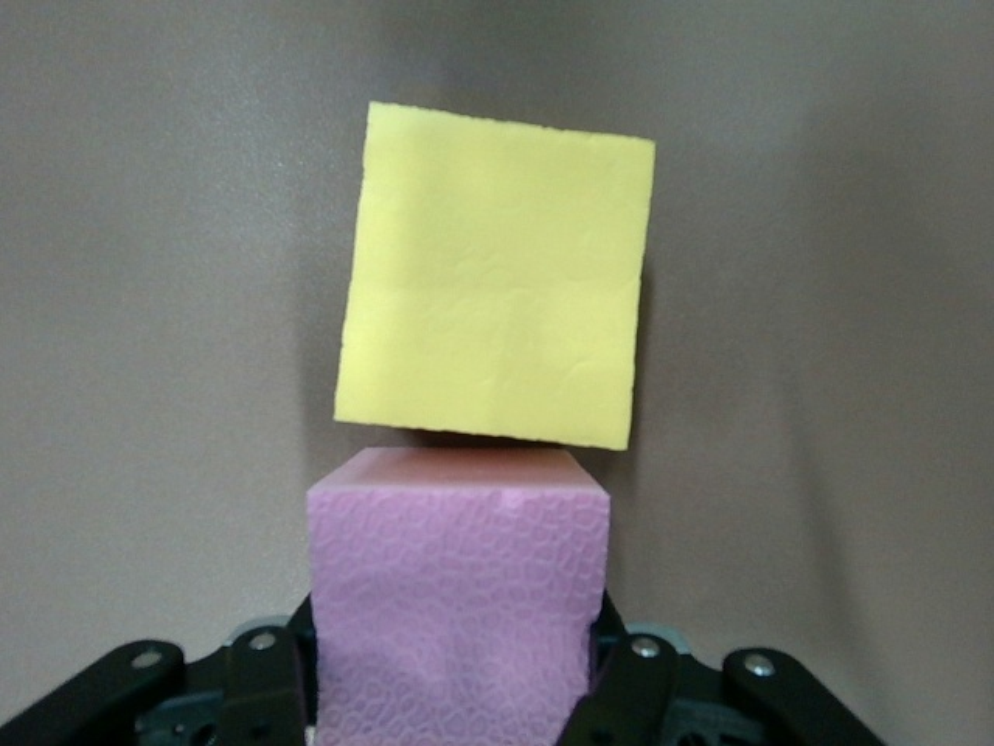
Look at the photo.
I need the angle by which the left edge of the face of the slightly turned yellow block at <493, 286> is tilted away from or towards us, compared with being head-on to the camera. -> Towards us by 4 degrees
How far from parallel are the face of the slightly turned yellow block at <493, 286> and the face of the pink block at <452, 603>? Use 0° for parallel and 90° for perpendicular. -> 4 degrees
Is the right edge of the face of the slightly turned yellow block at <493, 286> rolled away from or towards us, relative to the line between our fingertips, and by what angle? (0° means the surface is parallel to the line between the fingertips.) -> Away from us by 5 degrees
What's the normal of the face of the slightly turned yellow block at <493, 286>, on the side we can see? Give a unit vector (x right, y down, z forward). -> [0.08, 0.00, -1.00]
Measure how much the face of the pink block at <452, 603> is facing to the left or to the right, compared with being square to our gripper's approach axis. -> To the right by 5 degrees
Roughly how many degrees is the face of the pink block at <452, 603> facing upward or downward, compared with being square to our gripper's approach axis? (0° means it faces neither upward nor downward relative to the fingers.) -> 0 degrees
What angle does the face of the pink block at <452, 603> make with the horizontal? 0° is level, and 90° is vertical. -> 3 degrees
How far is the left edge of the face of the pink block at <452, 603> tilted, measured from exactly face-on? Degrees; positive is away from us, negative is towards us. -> 0
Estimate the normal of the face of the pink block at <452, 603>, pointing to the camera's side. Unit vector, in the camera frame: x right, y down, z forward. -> [0.07, 0.07, -0.99]
